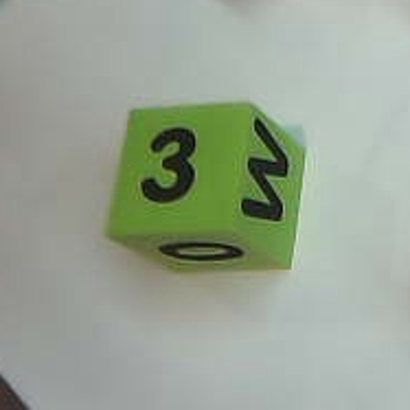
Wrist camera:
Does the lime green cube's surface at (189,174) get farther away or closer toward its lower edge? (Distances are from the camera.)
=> closer
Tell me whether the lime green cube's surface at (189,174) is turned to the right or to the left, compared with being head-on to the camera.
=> left
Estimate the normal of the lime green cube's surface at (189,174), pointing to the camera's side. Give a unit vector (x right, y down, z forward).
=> [-0.47, -0.32, -0.82]
